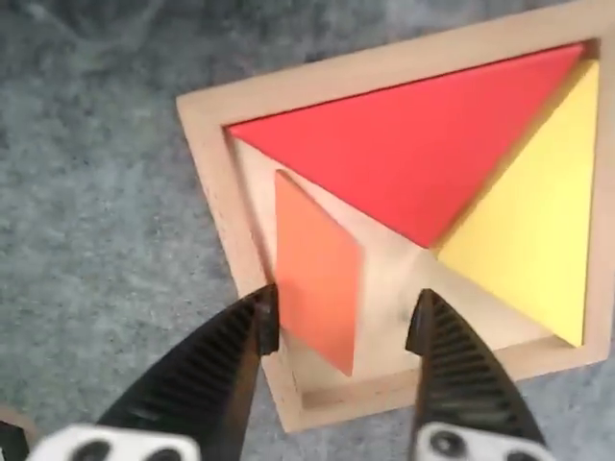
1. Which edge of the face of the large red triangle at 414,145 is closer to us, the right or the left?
The left edge.
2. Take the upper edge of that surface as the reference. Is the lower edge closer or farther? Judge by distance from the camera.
Farther.
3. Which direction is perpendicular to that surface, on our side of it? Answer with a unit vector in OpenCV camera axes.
[0.12, 0.39, -0.91]
